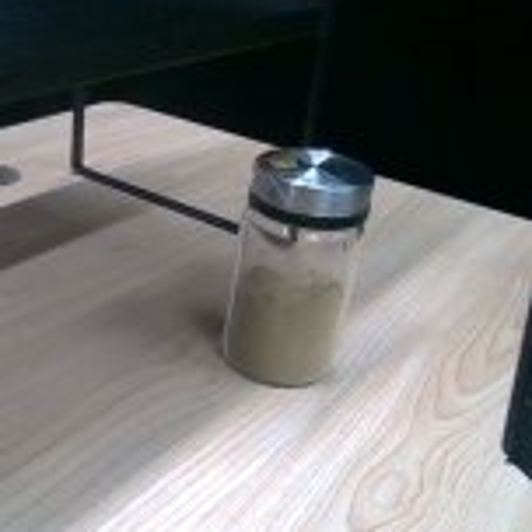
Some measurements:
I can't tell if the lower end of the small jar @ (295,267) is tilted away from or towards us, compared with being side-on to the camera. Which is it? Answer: Away.
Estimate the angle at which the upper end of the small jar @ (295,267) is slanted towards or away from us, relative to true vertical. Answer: Away by 1°.
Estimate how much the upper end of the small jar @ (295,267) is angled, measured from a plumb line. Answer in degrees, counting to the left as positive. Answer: 0
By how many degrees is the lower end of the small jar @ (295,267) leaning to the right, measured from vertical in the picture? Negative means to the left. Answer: -12
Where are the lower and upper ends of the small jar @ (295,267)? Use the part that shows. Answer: (271,383) and (319,149)
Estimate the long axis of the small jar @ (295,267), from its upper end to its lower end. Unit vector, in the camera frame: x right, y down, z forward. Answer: (-0.16, 0.90, 0.41)
